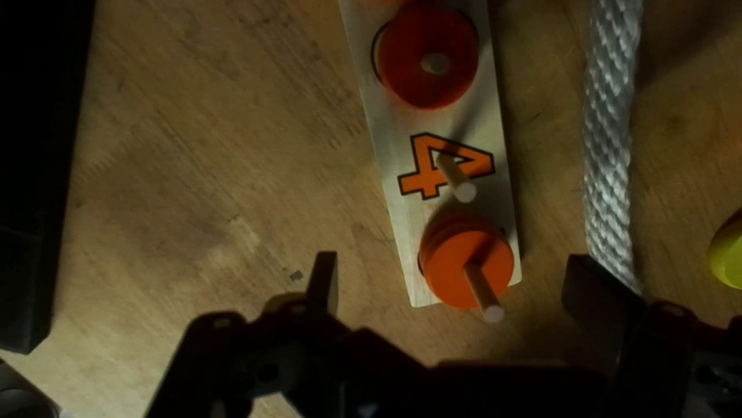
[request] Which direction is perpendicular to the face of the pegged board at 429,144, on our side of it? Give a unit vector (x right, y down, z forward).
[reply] [0.04, 0.33, -0.94]
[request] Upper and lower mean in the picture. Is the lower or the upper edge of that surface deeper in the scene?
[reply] The lower edge
